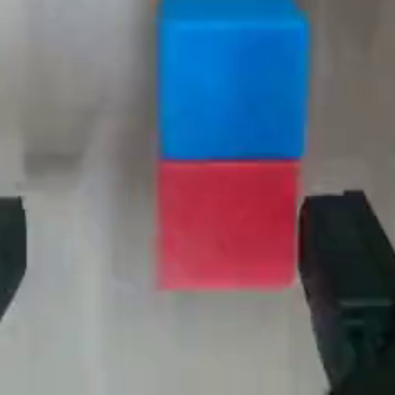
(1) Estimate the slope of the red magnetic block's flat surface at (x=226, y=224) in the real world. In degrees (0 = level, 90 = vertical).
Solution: 2°
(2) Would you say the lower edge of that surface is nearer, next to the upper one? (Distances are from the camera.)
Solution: no
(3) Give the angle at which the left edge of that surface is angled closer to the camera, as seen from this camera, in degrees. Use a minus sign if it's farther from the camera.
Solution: 3
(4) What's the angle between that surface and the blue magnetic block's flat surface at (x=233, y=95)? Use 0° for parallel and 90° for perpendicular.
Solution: 2°
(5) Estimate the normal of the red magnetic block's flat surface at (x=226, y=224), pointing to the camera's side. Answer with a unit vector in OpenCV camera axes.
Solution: [0.00, 0.44, -0.90]
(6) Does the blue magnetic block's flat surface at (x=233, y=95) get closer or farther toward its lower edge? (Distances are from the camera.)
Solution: farther
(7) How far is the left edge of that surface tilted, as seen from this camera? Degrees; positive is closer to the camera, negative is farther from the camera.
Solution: 4
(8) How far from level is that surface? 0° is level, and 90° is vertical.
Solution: 3°
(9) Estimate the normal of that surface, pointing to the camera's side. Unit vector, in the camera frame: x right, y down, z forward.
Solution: [0.01, 0.41, -0.91]
